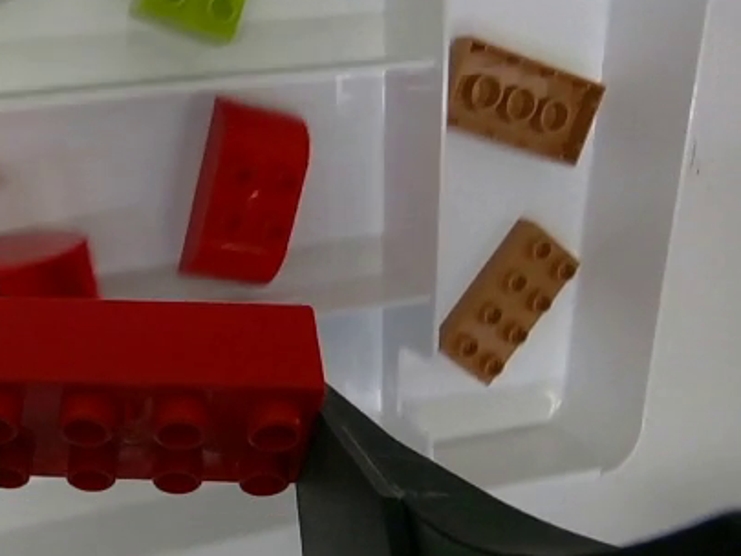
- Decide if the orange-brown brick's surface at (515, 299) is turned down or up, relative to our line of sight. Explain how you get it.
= Normal (right, down, forward): (0.37, 0.16, -0.91)
Result: Down.
